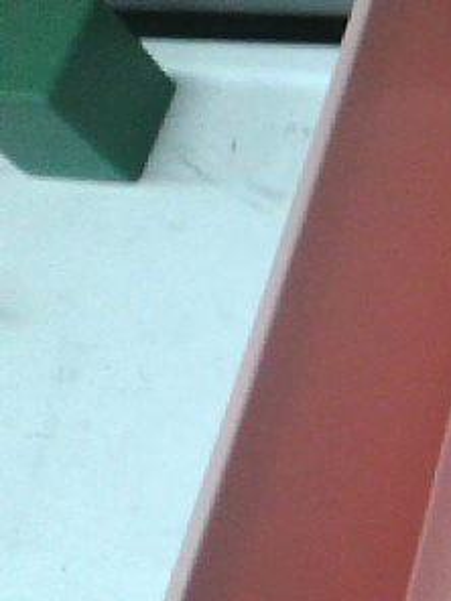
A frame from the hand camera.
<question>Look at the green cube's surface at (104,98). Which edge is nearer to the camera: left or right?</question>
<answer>left</answer>
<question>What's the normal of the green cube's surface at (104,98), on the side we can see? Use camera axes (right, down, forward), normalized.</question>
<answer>[0.79, 0.05, -0.60]</answer>
